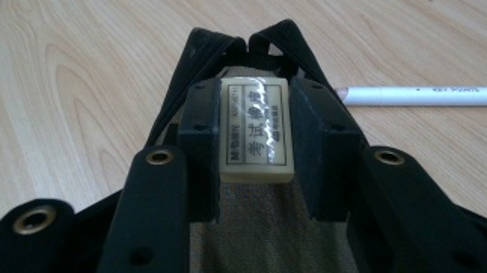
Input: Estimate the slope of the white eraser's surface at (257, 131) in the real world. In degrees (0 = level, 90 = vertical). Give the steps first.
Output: Normal (right, down, forward): (0.10, -0.41, -0.91)
Up: (-0.01, -0.43, -0.90)
Result: 6°
